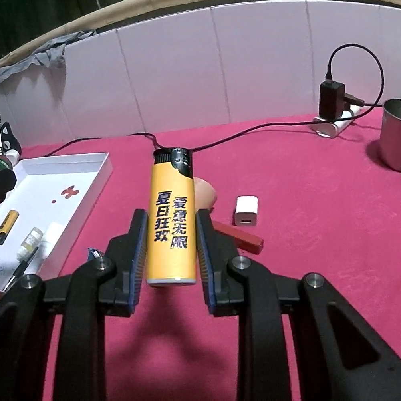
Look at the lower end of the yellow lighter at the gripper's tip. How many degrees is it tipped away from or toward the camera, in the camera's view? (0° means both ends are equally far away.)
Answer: Toward the camera by 22 degrees.
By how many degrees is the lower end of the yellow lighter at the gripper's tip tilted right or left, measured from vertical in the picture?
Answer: Left by 1 degree.
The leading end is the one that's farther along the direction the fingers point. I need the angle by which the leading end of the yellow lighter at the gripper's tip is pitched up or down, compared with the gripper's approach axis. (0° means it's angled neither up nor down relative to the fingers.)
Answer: Up by 39 degrees.
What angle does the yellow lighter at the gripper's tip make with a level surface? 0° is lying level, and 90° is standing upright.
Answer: 22 degrees.
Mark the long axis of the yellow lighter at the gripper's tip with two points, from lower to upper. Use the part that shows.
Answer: [170, 286] and [172, 147]
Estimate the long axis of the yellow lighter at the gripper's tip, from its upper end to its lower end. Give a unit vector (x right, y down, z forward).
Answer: (0.04, 0.91, -0.41)
